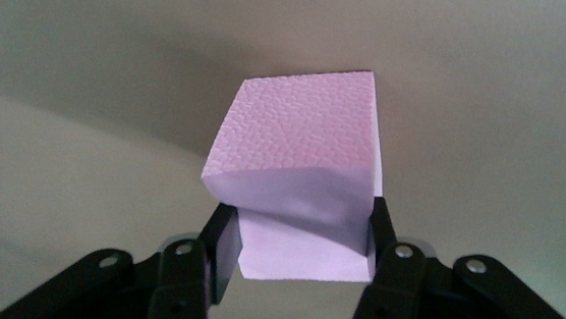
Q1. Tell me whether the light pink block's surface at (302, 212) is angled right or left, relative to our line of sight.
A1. Left

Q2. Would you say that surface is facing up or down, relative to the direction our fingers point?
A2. Down

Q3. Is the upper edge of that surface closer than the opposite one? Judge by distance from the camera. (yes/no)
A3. Yes

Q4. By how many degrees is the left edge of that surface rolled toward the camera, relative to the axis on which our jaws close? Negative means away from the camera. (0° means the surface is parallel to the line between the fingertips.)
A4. -4

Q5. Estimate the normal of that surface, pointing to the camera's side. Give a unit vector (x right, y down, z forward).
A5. (-0.16, 0.66, -0.74)

